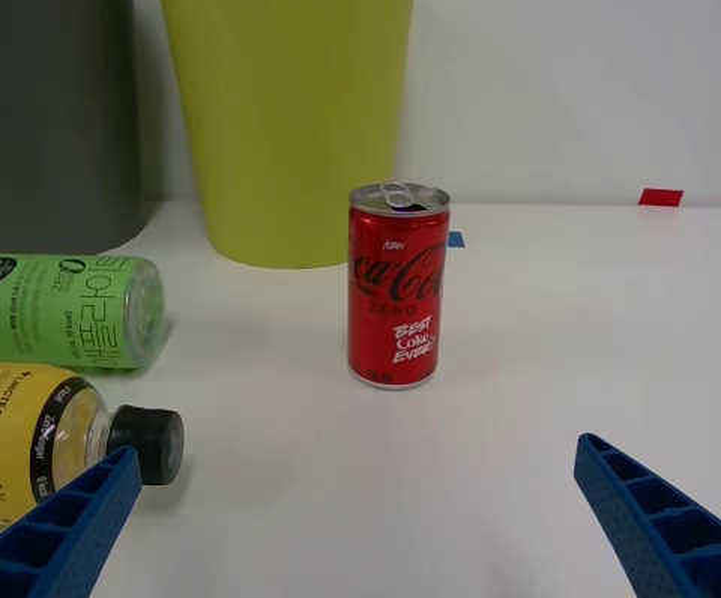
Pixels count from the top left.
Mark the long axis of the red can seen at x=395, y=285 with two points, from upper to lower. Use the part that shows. x=400, y=182 and x=391, y=388
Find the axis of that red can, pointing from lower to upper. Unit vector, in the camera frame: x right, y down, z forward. (0.01, -0.88, -0.47)
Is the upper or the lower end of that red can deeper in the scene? lower
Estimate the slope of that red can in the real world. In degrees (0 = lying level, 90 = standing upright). 89°
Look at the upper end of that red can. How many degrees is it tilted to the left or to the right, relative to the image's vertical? 2° right
